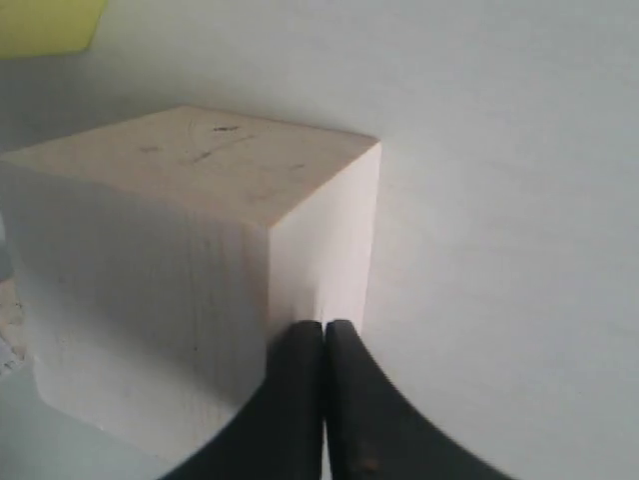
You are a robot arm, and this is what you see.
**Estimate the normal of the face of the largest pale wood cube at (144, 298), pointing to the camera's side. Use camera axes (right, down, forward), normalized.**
(-0.37, 0.39, -0.84)

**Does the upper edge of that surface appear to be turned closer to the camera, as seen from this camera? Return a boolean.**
True

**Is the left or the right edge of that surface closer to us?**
Right

